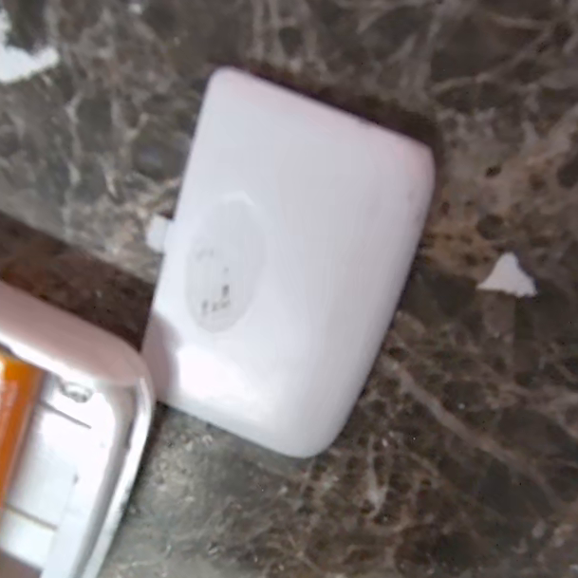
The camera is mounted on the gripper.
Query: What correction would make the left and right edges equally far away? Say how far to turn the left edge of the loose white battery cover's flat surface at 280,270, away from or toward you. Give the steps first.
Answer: Normal (right, down, forward): [-0.12, 0.15, -0.98]
Result: Turn it 8° toward me
